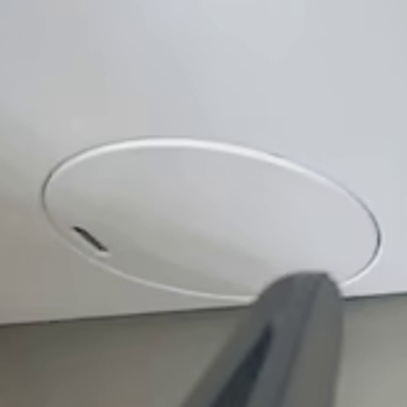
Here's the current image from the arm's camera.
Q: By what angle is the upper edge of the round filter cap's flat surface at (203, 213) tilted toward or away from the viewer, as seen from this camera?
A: toward the viewer by 62 degrees
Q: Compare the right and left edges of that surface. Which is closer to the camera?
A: the right edge
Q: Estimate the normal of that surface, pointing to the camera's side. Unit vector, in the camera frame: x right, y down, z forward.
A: x=-0.18, y=0.86, z=-0.47
